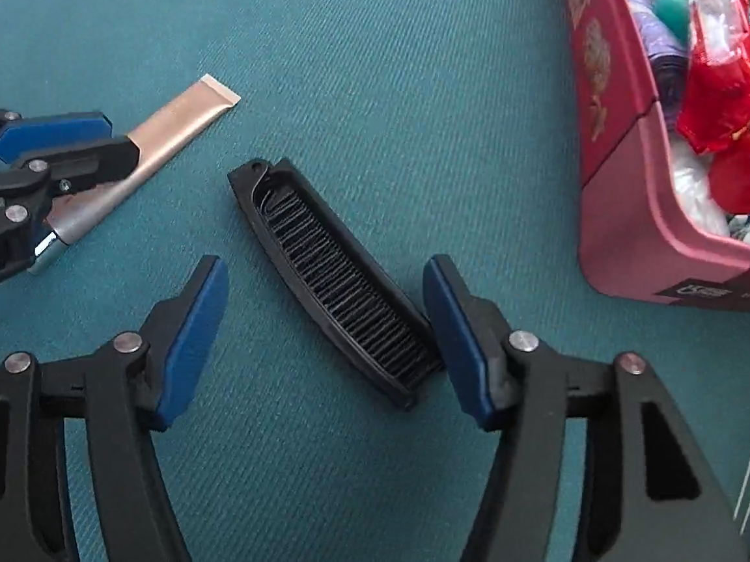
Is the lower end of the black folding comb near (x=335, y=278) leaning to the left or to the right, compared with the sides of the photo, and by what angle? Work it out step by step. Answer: Ends: lower (x=428, y=392); upper (x=246, y=160)
Result: 38 degrees right
